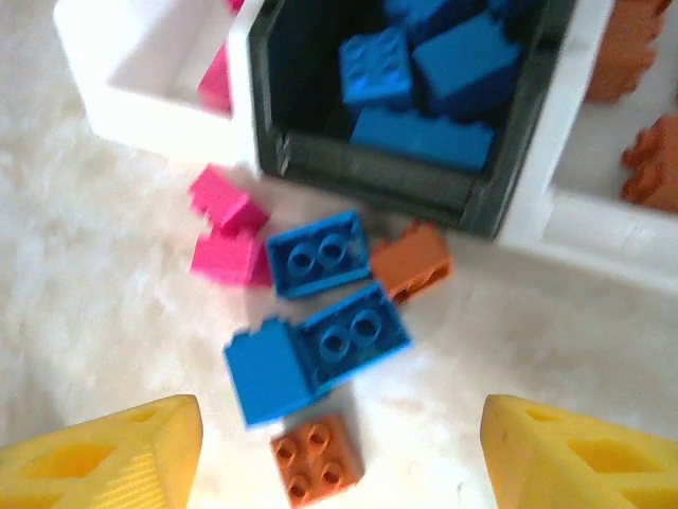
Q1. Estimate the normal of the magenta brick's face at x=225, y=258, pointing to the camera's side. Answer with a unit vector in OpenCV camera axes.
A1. (-0.25, -0.25, -0.94)

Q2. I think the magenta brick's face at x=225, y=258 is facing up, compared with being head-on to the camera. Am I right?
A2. Yes.

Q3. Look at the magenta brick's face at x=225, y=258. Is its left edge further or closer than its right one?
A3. Further.

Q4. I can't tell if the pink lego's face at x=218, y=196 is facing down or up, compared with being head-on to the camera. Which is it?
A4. Up.

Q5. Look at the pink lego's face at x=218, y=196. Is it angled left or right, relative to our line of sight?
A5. Left.

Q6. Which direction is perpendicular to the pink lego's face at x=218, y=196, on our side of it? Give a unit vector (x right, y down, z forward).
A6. (-0.25, -0.25, -0.93)

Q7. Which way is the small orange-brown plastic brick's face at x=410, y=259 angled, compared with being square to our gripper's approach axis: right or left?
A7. Left.

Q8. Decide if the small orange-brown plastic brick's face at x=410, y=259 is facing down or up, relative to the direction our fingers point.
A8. Up.

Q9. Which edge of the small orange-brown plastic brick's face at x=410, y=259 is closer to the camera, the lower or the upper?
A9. Lower.

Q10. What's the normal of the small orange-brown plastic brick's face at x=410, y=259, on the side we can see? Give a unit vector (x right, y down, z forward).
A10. (-0.27, -0.24, -0.93)

